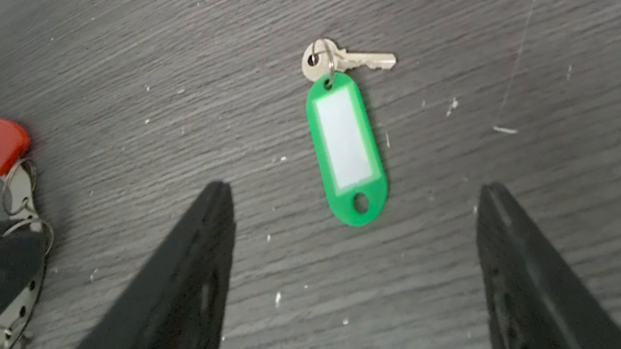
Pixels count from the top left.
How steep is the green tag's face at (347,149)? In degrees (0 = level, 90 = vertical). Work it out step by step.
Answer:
Normal (right, down, forward): (-0.52, 0.02, -0.85)
Up: (-0.52, -0.03, -0.85)
Result: 3 deg.
